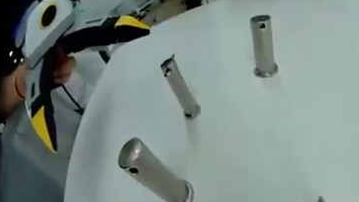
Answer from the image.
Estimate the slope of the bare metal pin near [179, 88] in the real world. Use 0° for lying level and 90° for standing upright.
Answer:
87 degrees
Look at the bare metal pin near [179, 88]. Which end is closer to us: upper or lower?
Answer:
the upper end
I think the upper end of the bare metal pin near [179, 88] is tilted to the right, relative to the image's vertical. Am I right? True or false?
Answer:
false
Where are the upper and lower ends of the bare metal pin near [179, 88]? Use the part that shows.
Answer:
[165, 60] and [196, 117]
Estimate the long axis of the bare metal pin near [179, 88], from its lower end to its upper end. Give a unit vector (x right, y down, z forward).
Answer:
[-0.45, -0.67, -0.59]
